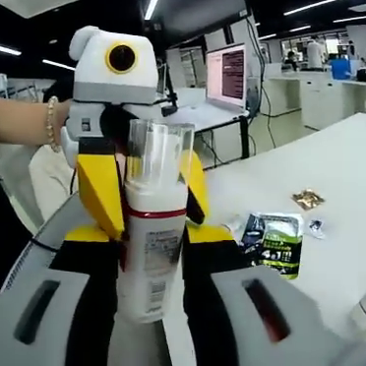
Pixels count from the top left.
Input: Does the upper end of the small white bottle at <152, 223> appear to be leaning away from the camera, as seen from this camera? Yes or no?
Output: no
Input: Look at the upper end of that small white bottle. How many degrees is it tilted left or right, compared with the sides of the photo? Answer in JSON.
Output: {"direction": "right", "degrees": 5}
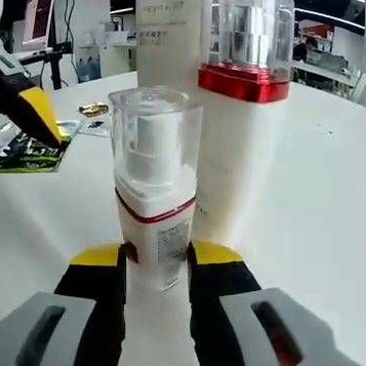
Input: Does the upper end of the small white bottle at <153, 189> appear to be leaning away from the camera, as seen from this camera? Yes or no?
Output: no
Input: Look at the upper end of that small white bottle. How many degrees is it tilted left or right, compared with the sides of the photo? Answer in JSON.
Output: {"direction": "left", "degrees": 3}
